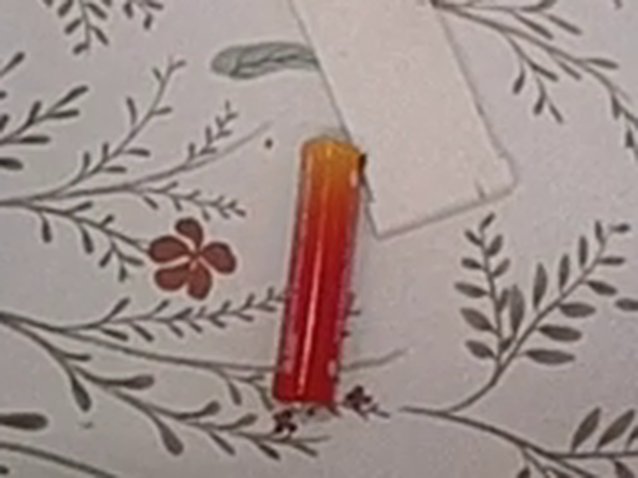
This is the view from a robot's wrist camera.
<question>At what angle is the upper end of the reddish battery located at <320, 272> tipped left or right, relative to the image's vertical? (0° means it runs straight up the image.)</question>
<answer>right by 7 deg</answer>
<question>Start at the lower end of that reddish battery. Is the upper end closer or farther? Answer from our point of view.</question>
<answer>farther</answer>
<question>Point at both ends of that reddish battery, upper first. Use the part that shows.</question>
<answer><333, 136> and <301, 408></answer>
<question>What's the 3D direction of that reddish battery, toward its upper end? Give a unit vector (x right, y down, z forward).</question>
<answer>[0.12, -0.96, 0.26]</answer>
